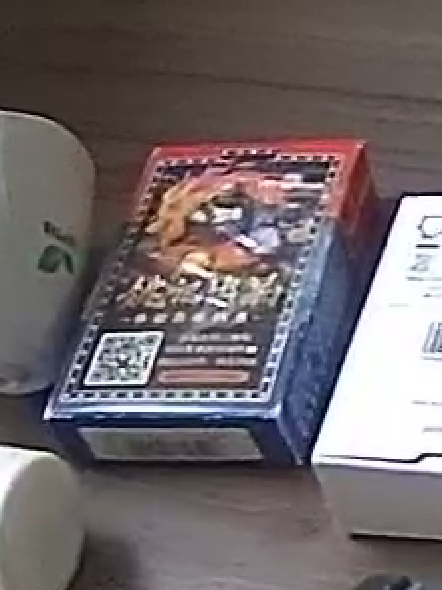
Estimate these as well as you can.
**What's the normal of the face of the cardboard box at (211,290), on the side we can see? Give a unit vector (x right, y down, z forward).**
x=-0.29, y=-0.70, z=-0.66

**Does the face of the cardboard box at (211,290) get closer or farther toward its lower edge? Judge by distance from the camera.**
closer

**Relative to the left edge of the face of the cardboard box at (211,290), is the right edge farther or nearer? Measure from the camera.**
nearer

